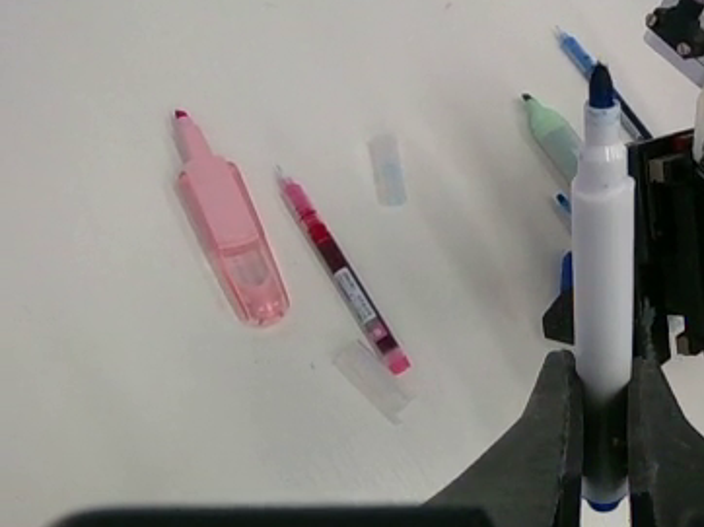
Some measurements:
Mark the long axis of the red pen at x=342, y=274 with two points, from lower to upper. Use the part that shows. x=402, y=372 and x=280, y=171
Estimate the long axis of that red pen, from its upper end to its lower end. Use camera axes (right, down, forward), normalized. [0.47, 0.82, -0.32]
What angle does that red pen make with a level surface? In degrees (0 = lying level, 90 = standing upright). 1°
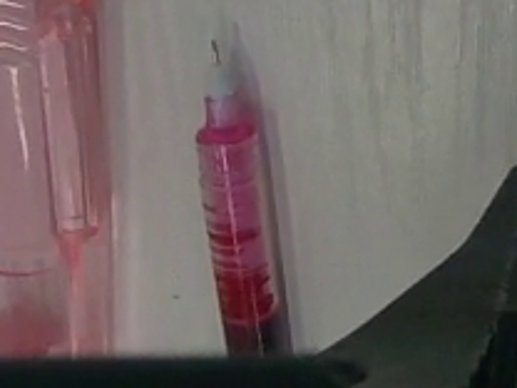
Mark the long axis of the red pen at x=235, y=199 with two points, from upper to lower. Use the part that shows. x=217, y=43 and x=254, y=358
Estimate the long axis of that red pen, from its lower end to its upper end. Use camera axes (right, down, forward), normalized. [-0.11, -0.91, -0.40]
